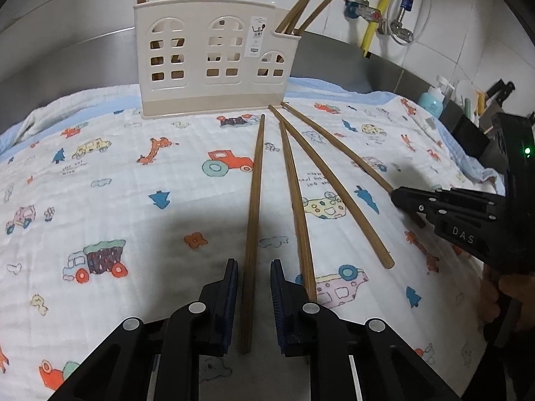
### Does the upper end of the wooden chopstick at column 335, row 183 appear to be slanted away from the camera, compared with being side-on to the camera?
yes

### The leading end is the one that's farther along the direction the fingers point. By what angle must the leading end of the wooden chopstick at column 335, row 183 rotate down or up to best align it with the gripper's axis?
turn it down by 40°

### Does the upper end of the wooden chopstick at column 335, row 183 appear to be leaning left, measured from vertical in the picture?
yes

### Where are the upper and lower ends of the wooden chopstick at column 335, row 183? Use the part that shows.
column 270, row 106 and column 390, row 268

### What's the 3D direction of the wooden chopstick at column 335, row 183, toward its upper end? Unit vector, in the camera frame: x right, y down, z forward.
(-0.39, -0.75, 0.54)

